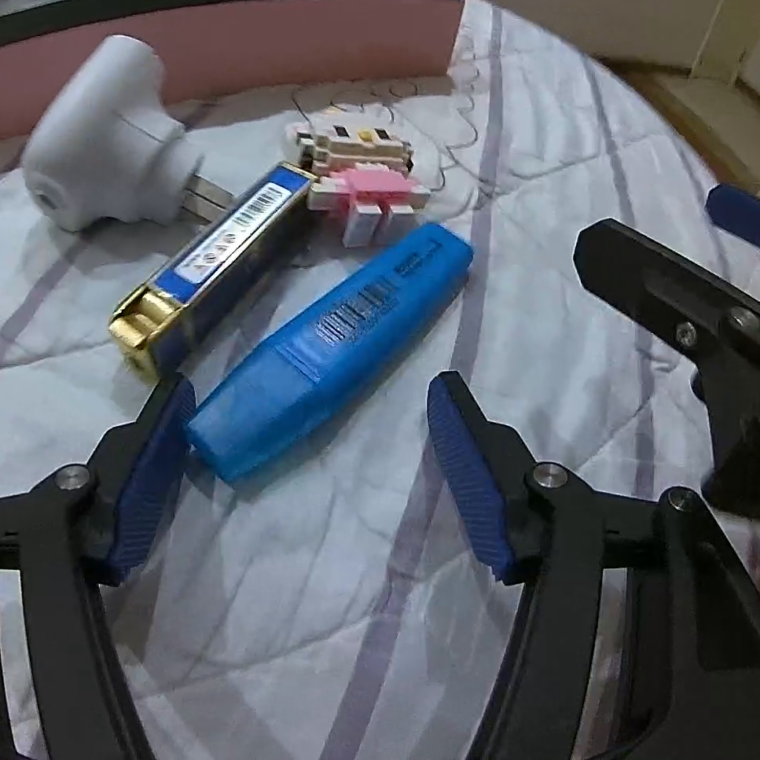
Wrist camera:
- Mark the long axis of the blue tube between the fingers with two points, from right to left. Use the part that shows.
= [457, 233] and [205, 460]
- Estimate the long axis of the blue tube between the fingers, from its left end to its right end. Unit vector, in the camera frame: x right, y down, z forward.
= (0.61, -0.63, 0.47)
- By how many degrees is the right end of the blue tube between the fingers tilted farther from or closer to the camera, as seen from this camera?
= farther from the camera by 31°
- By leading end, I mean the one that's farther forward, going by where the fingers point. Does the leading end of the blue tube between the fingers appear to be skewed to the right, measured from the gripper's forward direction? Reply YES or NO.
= YES
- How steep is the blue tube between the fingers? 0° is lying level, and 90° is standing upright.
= 1°
